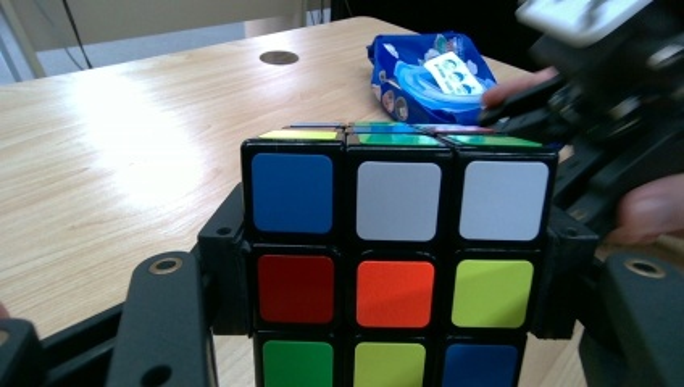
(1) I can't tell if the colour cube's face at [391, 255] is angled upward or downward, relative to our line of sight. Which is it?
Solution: down
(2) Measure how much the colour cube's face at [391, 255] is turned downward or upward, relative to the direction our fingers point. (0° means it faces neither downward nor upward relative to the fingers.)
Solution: 5 degrees up
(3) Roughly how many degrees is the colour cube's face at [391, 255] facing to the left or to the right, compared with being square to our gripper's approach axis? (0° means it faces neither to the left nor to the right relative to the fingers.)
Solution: 2 degrees left
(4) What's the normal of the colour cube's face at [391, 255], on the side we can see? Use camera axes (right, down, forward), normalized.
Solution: [-0.04, 0.21, -0.98]
